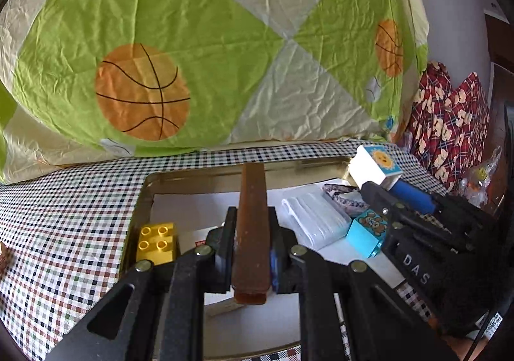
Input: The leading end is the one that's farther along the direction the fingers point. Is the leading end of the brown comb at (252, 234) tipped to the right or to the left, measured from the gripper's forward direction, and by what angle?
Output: to the right by 1°
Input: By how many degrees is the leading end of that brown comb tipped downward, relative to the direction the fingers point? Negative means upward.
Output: -17
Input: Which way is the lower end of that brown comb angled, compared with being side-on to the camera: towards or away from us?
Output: towards us
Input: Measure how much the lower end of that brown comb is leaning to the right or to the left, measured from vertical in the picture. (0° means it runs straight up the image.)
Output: to the left by 1°
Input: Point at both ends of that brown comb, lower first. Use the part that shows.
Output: (251, 304) and (253, 163)
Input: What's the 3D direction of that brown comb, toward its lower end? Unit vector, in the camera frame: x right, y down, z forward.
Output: x=0.01, y=0.60, z=-0.80
